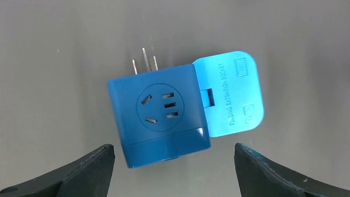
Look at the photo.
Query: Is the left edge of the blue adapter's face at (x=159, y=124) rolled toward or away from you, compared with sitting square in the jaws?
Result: toward
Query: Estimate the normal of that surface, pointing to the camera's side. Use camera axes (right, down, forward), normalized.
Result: (0.15, -0.06, -0.99)
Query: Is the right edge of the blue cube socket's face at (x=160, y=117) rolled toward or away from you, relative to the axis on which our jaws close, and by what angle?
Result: away by 9 degrees
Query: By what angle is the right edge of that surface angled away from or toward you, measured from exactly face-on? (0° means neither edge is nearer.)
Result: away by 4 degrees
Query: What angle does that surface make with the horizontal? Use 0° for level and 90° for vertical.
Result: 1 degree
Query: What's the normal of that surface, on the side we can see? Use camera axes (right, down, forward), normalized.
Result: (0.14, -0.06, -0.99)
